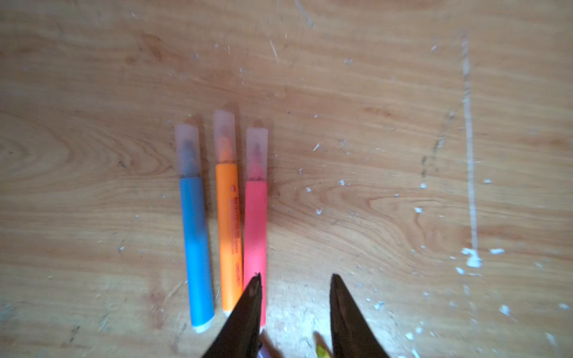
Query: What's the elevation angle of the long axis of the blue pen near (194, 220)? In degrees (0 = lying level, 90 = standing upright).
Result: 1 degree
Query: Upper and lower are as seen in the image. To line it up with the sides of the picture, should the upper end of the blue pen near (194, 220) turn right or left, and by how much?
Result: Turn it 5 degrees right
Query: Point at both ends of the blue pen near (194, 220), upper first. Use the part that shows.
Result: (186, 124) and (204, 331)
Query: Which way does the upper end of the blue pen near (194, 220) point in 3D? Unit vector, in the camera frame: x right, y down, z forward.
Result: [-0.12, -0.99, 0.03]
